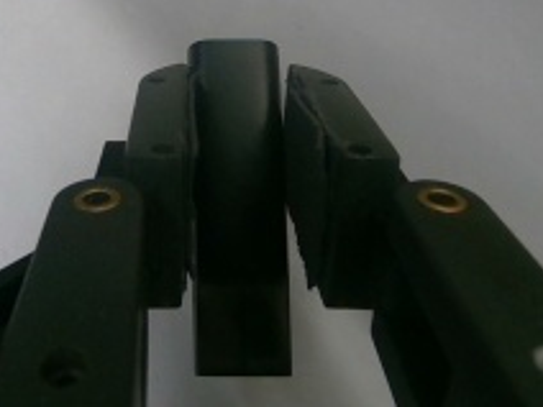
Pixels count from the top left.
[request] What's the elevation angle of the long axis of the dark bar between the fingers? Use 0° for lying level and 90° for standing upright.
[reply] 14°
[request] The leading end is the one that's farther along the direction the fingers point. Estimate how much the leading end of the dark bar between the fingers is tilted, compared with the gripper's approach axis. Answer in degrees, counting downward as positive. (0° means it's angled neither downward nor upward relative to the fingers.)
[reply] -56
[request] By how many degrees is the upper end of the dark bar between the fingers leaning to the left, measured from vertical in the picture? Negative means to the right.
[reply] 3
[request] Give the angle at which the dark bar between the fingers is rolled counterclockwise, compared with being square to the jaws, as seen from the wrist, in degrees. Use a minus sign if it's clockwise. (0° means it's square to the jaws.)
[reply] 2
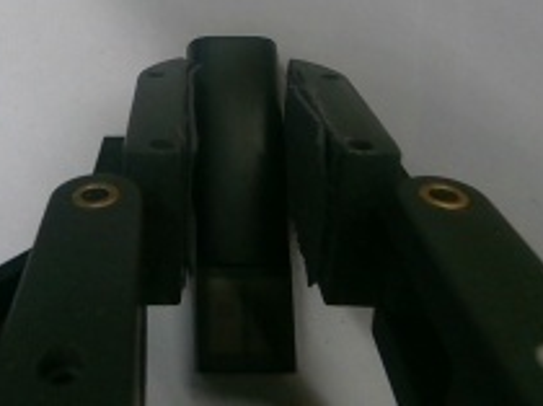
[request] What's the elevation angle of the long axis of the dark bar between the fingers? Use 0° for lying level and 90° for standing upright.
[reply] 4°
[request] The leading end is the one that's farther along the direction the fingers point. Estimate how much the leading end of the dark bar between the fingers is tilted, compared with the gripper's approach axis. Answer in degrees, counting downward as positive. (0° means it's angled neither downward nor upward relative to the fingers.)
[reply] -46
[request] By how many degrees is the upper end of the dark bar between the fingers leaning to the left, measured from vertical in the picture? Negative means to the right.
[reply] 2
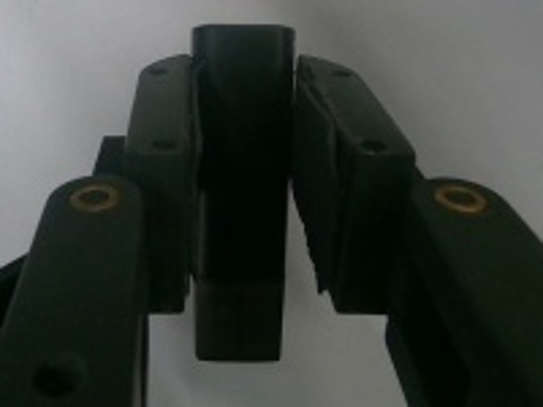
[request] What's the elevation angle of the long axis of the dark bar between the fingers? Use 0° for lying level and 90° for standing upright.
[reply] 13°
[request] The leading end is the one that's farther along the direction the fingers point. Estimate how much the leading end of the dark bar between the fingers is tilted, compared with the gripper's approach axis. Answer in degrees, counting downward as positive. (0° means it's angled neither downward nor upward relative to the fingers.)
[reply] -74
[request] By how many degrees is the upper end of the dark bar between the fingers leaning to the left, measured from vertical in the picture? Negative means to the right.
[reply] -2
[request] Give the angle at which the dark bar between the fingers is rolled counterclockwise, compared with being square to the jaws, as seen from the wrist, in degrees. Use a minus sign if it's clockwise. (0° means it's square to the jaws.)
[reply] -2
